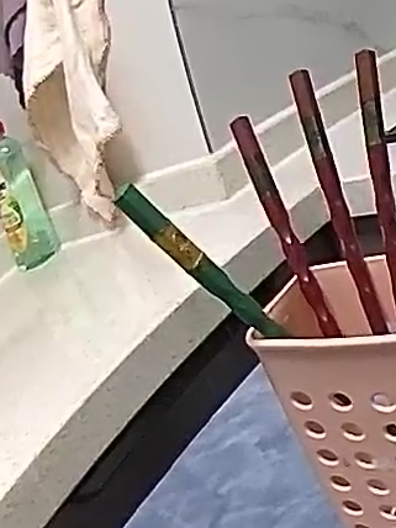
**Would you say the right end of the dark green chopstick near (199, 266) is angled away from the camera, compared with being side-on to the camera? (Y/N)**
Y

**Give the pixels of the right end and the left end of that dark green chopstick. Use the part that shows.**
(283, 340) and (119, 191)

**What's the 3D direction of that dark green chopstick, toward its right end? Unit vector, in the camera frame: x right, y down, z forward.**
x=0.72, y=0.61, z=0.33

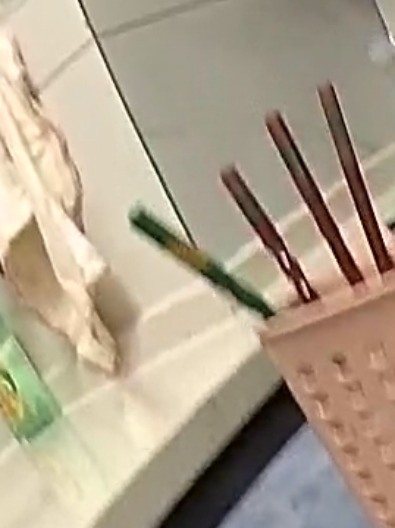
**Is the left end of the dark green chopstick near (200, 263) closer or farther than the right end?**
closer

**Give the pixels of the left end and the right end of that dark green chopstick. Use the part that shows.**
(129, 212) and (272, 316)

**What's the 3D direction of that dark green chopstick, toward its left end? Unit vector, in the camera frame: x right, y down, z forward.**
x=-0.80, y=-0.58, z=-0.14

